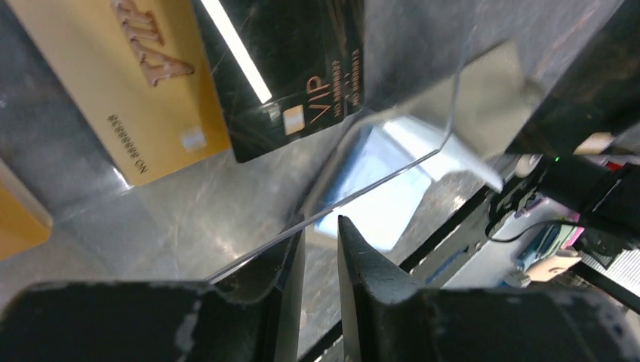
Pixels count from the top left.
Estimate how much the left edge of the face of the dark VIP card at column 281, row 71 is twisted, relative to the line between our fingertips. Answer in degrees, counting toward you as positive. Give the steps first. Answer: Normal (right, down, forward): [0.54, 0.50, -0.68]
Line between the fingertips: [1.00, 0.00, -0.01]
Result: 33
